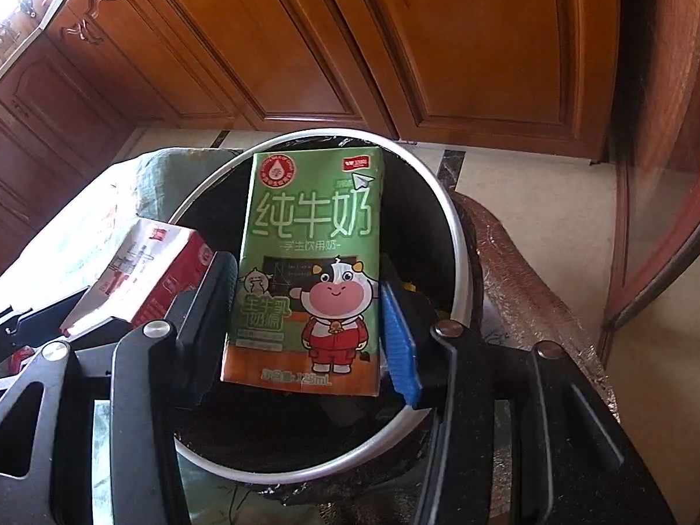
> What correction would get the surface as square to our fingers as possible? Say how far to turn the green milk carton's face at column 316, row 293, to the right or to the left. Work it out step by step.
Normal (right, down, forward): [-0.06, -0.18, -0.98]
Fingers: [-0.14, -0.50, 0.86]
Result: Turn it right by 15 deg.
